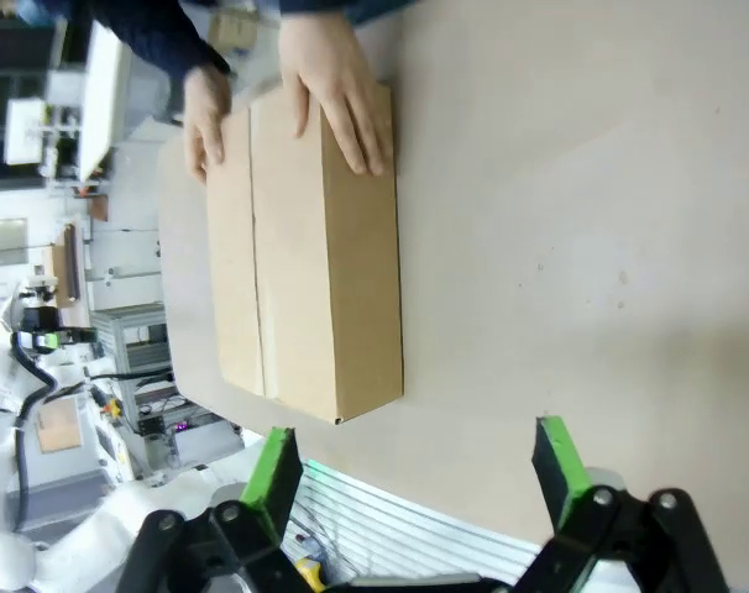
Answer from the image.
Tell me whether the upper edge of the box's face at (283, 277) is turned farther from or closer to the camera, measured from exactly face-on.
closer

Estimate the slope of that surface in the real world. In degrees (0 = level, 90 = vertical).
2 degrees

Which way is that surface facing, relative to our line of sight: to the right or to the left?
left

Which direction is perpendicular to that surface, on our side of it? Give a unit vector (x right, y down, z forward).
[-0.67, 0.12, -0.74]

